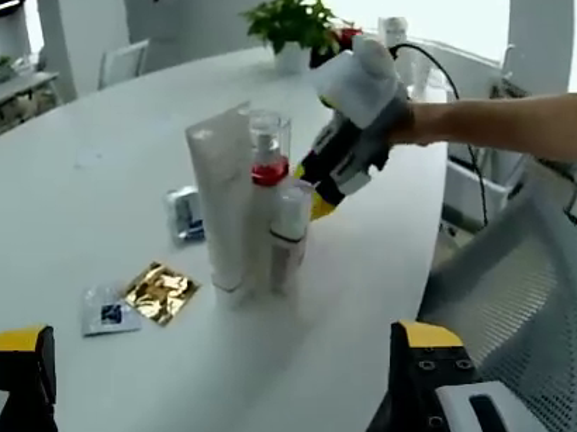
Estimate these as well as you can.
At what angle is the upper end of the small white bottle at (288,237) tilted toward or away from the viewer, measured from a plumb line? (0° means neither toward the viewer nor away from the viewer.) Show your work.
Ends: upper (294,179); lower (279,294)
Axis, lower to upper (right, down, forward): [0.09, -0.80, -0.60]
Up: [0.07, -0.77, -0.63]
Result: Away by 3 degrees

